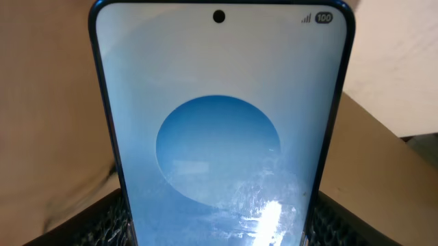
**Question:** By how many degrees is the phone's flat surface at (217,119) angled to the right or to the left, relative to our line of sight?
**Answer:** To the left by 2°.

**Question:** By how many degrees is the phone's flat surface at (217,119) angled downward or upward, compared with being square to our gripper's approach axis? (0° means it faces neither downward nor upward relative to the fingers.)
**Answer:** Upward by 4°.

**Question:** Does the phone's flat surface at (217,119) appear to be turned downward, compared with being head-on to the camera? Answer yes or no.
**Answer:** Yes.

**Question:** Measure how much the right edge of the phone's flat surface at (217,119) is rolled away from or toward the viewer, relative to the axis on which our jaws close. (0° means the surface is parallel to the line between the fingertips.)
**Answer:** Toward the viewer by 1°.

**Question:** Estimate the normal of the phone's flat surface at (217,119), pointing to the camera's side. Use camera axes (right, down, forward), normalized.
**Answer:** x=-0.03, y=0.37, z=-0.93

